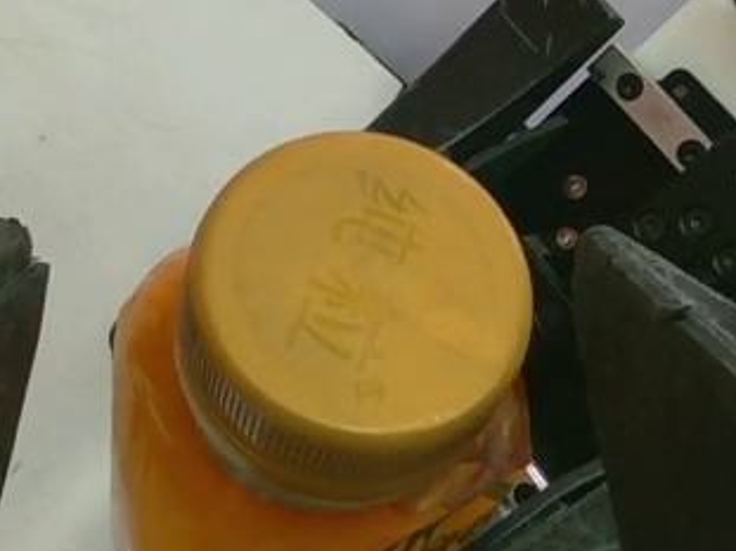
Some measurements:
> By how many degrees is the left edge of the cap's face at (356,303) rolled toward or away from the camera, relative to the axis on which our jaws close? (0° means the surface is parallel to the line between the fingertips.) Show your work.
Normal (right, down, forward): x=0.19, y=-0.39, z=-0.90
Line between the fingertips: x=1.00, y=0.01, z=0.02
Result: 10° toward
